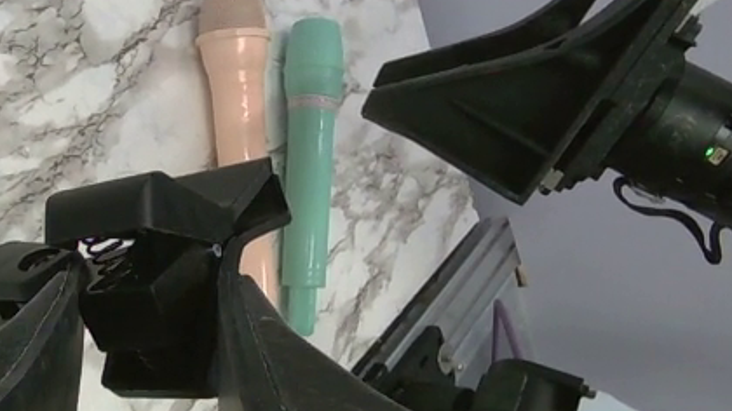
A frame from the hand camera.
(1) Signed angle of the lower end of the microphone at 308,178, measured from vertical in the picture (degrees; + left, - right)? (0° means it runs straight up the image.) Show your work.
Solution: Ends: lower 299,335; upper 316,18
Result: 3
